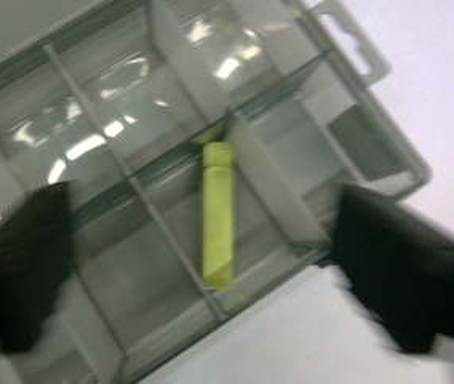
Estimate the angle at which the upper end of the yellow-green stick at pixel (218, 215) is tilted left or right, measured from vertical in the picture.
0 degrees
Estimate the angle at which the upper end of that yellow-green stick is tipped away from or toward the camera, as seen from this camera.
3 degrees away
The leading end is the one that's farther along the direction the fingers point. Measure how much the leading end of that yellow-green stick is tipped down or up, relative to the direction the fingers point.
66 degrees up
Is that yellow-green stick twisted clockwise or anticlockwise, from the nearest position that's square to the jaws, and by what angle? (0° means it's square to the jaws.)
1 degree clockwise
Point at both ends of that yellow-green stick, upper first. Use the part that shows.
(218, 141) and (217, 290)
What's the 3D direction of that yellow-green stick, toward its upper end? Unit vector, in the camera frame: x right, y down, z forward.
(0.00, -0.99, 0.12)
